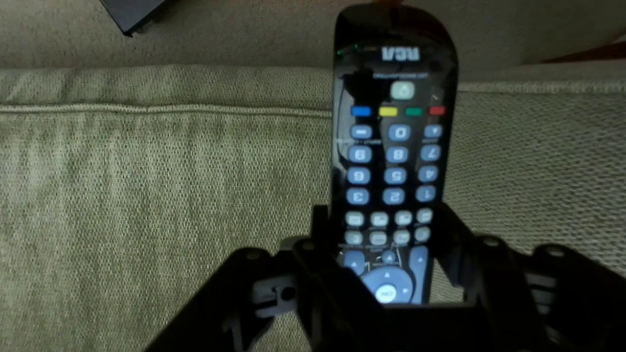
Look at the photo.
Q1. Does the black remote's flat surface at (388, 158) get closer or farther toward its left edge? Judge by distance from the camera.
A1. Closer.

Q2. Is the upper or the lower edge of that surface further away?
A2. Lower.

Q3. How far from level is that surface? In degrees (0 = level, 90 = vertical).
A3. 8 deg.

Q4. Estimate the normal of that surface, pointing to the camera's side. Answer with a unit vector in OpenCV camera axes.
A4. (0.07, 0.30, -0.95)

